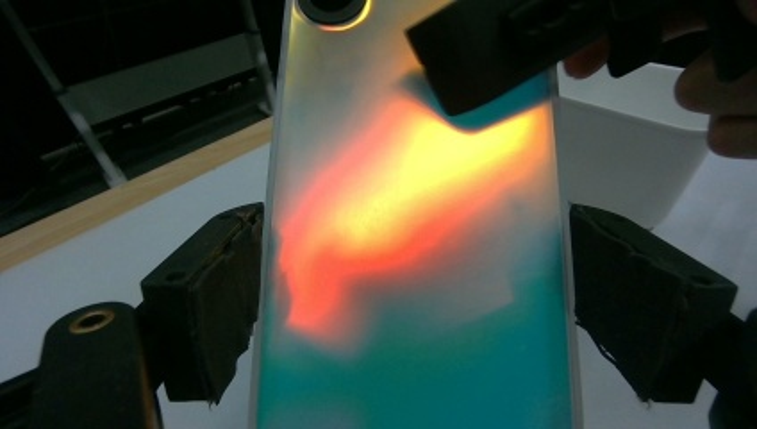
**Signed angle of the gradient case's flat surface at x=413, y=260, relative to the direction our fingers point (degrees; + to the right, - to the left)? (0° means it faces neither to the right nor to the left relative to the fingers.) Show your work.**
Normal (right, down, forward): x=0.00, y=-0.17, z=-0.99
Fingers: x=0.00, y=-0.30, z=0.95
Result: 0

